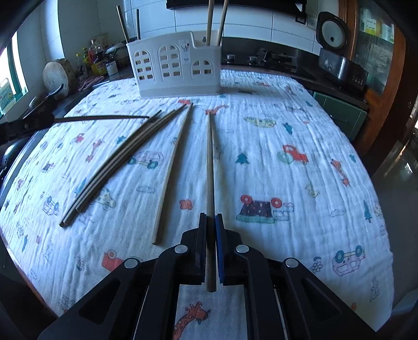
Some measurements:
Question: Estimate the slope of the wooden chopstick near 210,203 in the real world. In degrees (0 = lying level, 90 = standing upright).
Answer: 2°.

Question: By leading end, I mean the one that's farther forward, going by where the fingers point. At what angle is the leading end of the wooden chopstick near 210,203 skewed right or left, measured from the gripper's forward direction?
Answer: 0°.

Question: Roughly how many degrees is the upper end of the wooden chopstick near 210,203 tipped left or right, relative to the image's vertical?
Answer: 1° left.

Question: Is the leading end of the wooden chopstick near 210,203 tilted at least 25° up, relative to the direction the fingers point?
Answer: Yes.

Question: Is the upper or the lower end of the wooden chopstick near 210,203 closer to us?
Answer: Lower.

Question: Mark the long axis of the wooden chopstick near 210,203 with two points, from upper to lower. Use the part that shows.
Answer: 209,114 and 211,292

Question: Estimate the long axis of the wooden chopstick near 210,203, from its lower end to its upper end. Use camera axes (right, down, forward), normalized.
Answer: (-0.01, -0.73, 0.69)

